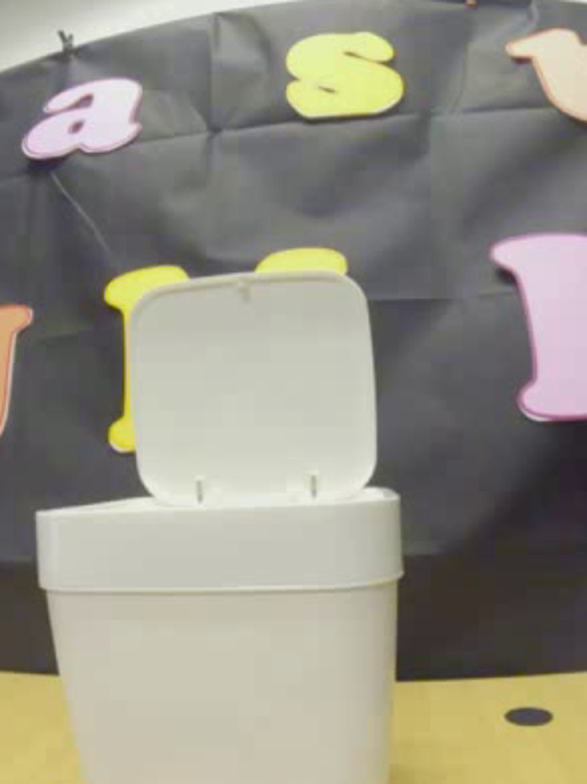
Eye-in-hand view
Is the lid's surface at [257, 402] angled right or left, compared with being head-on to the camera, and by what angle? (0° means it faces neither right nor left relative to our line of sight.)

left by 12°

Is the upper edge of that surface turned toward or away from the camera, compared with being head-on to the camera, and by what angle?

away from the camera by 4°

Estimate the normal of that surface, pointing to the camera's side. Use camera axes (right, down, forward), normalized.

x=-0.15, y=-0.09, z=-0.98

